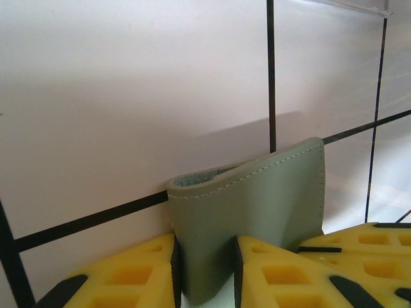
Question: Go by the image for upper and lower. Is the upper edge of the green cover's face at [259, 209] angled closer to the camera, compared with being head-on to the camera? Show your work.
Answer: Normal (right, down, forward): (0.54, 0.19, -0.82)
Result: Yes

